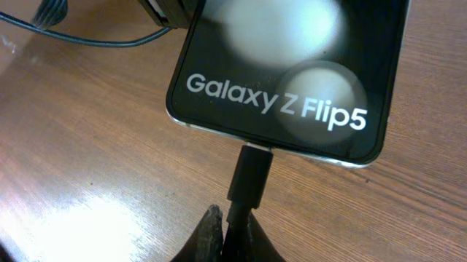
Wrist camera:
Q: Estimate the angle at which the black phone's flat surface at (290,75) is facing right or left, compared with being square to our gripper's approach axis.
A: 7 degrees left.
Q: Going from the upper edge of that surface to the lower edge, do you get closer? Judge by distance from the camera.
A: Yes.
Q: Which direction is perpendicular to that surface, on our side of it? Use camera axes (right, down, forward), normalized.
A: [-0.10, -0.18, -0.98]
